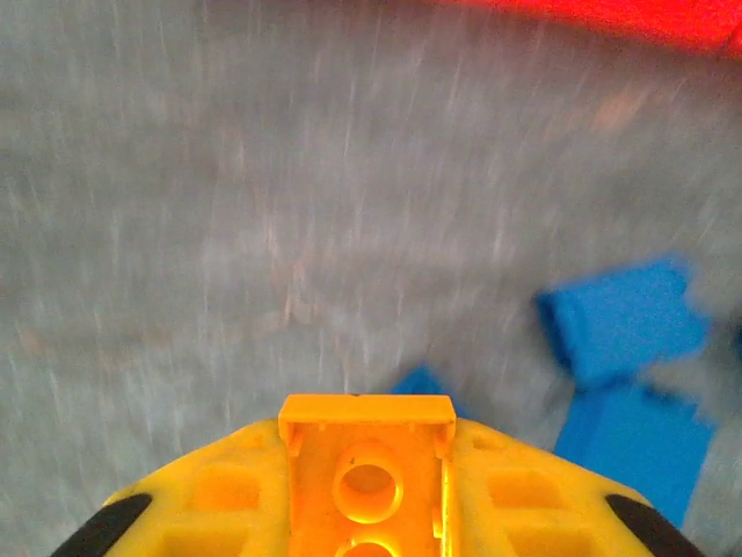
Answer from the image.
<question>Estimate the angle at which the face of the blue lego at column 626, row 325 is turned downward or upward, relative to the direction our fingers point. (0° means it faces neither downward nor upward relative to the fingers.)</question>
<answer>Upward by 32°</answer>
